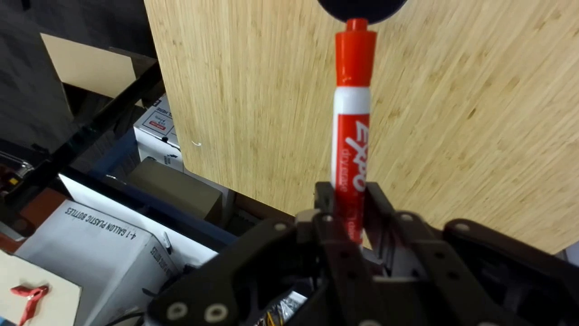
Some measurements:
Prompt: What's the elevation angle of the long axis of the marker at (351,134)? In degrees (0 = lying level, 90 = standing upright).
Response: 32°.

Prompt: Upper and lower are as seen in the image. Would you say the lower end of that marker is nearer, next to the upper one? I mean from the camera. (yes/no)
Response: No.

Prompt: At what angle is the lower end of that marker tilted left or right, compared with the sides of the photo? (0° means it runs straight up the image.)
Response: Left by 1°.

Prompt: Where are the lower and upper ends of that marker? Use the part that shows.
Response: (348,243) and (353,18)

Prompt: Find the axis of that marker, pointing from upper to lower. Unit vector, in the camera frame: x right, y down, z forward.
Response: (0.02, 0.97, 0.23)

